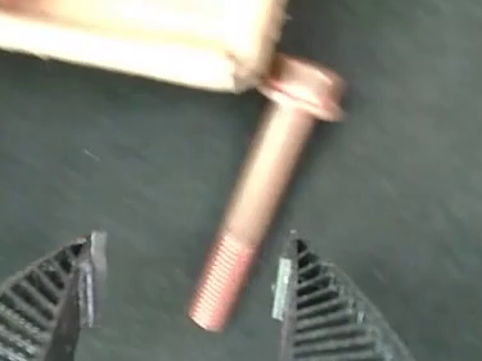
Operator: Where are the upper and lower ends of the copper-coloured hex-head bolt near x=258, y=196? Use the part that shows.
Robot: x=314, y=64 and x=202, y=327
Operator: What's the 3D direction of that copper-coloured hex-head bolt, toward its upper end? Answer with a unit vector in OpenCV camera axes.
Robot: [0.35, -0.87, -0.35]
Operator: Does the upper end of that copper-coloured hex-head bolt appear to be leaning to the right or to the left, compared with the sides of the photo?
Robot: To the right.
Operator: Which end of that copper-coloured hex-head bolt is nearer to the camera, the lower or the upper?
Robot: The upper end.
